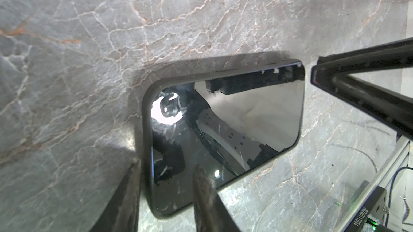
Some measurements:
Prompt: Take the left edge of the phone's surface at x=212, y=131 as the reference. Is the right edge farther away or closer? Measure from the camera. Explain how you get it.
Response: Normal (right, down, forward): x=0.65, y=0.26, z=-0.72
Result: Farther away.

